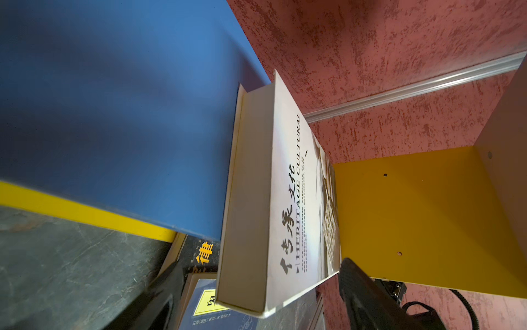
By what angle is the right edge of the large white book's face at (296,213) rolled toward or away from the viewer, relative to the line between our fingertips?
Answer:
Away by 58°.
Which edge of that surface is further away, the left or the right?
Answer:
Right.
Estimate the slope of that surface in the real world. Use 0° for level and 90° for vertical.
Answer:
0°.
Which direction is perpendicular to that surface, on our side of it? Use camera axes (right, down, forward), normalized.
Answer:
(0.86, -0.14, -0.49)
